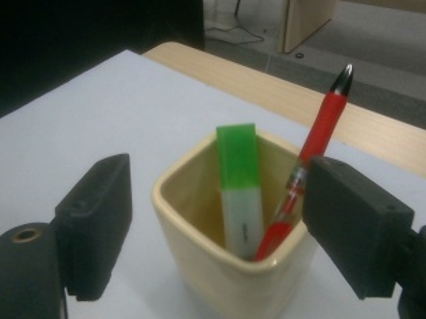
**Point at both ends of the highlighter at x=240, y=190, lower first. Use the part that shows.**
x=245, y=259 and x=235, y=125

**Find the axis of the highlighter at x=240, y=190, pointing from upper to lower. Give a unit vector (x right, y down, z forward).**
[0.08, 0.99, 0.07]

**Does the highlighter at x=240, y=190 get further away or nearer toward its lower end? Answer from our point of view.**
further away

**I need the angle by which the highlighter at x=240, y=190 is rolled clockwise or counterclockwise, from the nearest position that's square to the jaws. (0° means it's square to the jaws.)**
5° counterclockwise

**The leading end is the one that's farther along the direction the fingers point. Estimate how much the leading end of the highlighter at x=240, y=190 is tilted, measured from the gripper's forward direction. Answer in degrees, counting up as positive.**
75

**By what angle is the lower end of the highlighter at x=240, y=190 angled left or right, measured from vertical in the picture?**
4° right

